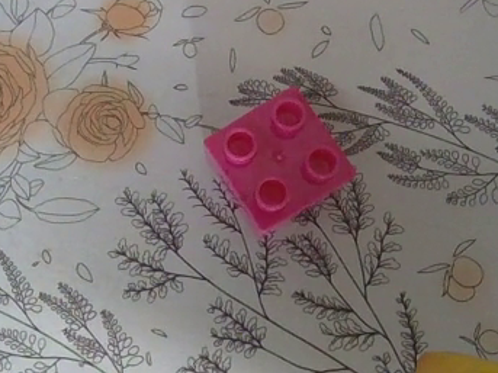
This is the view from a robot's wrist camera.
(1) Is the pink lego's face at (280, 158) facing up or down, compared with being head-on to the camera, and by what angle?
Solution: 15° up
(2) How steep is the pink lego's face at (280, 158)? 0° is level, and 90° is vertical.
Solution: 1°
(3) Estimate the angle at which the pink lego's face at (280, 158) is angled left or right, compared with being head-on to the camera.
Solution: 6° right
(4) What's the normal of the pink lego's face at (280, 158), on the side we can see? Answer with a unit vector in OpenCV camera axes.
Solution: x=0.04, y=-0.20, z=-0.98
